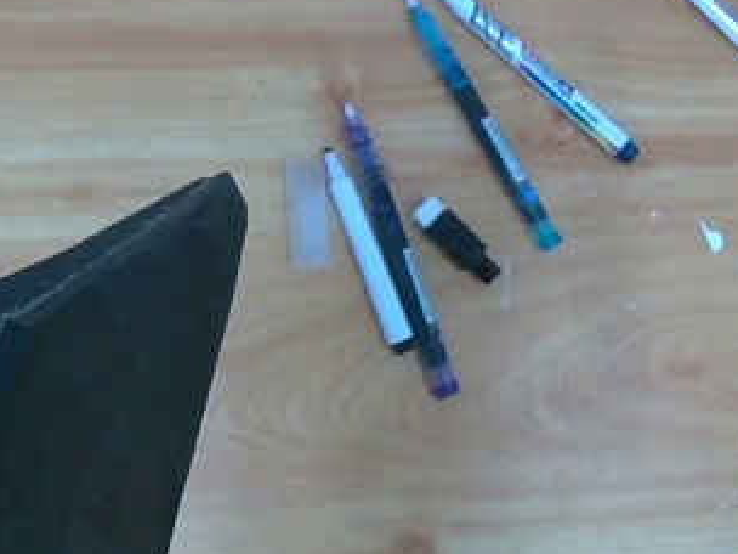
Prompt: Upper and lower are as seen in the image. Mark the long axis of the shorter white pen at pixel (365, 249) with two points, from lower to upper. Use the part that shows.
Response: (404, 352) and (327, 148)

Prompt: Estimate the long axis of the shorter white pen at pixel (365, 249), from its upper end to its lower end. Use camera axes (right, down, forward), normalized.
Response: [0.36, 0.93, -0.07]

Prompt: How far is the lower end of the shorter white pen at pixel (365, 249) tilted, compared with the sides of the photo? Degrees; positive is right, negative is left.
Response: 21

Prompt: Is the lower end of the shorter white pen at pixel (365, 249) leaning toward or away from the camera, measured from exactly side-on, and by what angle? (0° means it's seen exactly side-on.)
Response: toward by 6°

